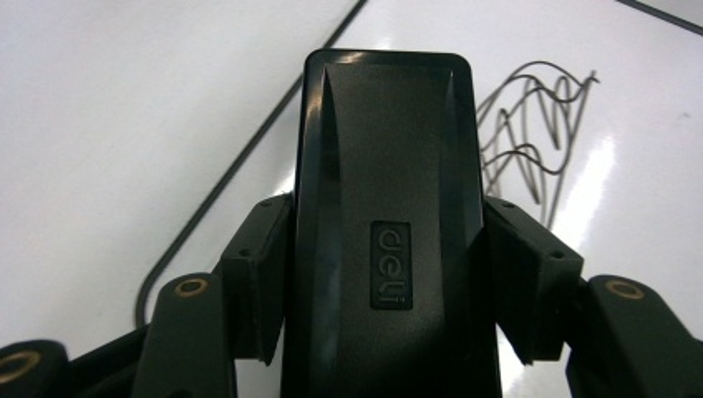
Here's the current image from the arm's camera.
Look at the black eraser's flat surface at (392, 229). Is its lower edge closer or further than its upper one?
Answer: closer
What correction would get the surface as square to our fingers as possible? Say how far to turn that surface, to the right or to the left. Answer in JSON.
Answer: {"turn": "left", "degrees": 2}
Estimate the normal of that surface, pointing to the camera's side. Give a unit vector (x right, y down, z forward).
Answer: (0.02, -0.34, -0.94)
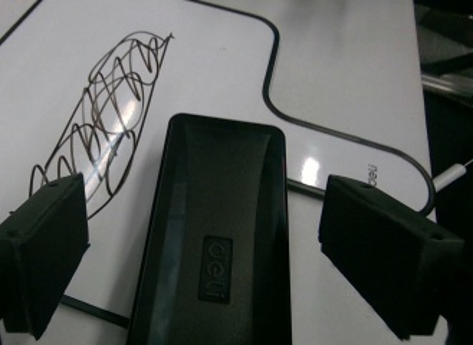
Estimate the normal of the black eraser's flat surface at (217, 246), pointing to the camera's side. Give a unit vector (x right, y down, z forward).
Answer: (0.21, -0.47, -0.86)
